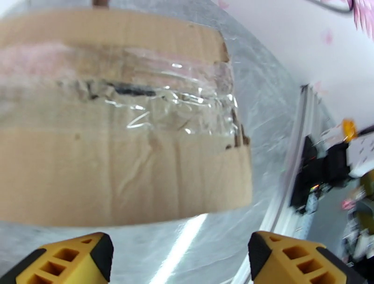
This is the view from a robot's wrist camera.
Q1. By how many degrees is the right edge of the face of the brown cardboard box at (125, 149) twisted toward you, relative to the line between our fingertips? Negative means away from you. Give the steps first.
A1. Normal (right, down, forward): (0.41, -0.21, -0.89)
Line between the fingertips: (1.00, 0.00, 0.03)
Result: -22

